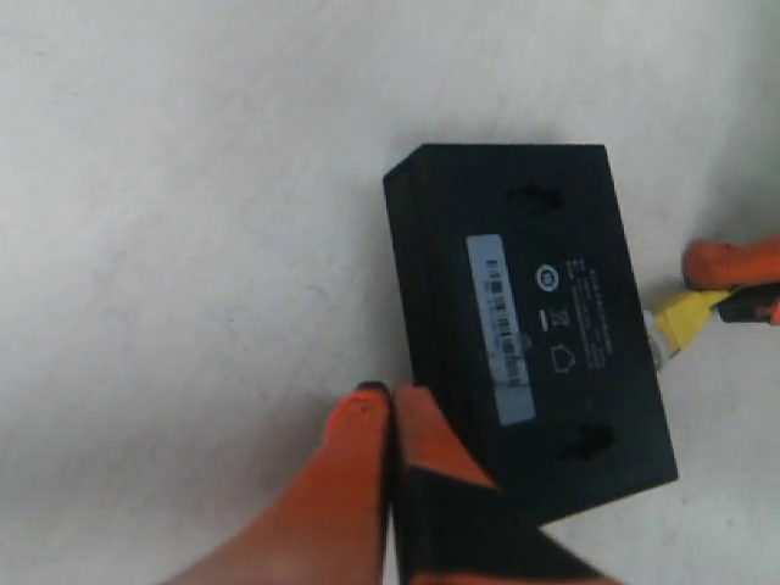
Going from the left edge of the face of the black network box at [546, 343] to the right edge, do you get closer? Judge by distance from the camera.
no
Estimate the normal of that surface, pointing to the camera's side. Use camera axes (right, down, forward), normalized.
(0.43, -0.15, -0.89)
